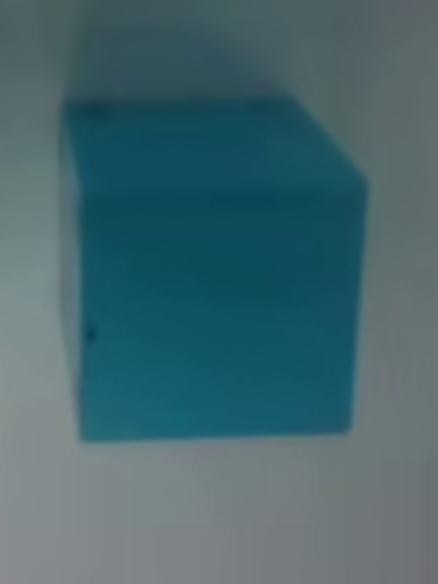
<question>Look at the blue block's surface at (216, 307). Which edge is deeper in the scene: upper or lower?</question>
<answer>Lower</answer>
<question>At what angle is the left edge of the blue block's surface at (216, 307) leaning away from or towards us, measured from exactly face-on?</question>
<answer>11 deg towards</answer>
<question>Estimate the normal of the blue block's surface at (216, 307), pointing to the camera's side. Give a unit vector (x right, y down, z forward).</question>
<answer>[0.18, 0.30, -0.94]</answer>
